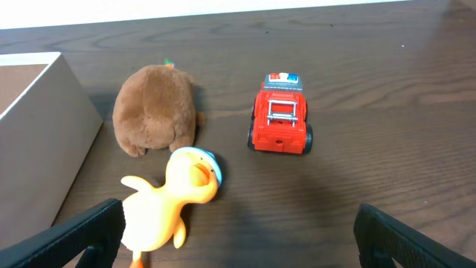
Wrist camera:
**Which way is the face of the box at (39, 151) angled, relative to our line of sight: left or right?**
right

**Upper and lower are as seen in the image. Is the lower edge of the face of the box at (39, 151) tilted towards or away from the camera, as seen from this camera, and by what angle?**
0°

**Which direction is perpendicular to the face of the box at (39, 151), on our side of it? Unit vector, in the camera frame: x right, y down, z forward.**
x=1.00, y=-0.02, z=0.02

